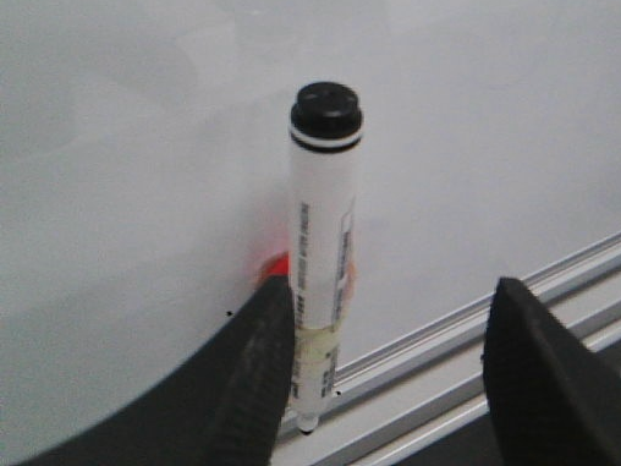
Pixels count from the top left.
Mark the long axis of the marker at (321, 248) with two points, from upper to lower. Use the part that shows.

(327, 82) and (315, 433)

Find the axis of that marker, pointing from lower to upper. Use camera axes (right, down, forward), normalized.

(0.00, -0.69, -0.72)

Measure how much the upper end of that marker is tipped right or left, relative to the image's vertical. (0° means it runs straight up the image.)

right by 2°

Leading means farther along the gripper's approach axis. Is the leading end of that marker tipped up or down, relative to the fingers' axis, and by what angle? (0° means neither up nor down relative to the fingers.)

down by 72°

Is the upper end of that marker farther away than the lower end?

no

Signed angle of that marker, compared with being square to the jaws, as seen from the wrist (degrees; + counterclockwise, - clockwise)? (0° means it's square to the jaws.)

-3

